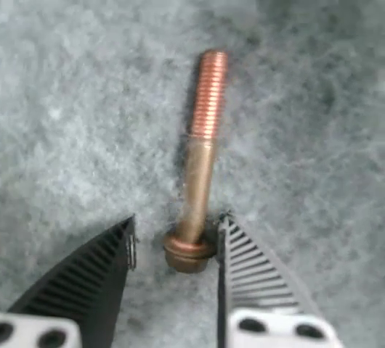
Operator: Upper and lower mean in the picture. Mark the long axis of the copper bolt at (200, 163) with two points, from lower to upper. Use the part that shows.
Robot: (184, 272) and (217, 50)
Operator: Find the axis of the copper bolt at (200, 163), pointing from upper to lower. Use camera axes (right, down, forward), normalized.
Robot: [-0.14, 0.95, 0.28]
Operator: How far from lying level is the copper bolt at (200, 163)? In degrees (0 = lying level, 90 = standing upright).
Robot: 0 deg.
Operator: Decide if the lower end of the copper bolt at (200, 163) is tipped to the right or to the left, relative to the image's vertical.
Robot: Left.
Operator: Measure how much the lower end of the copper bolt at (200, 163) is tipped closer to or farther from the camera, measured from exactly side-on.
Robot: Farther by 16 deg.
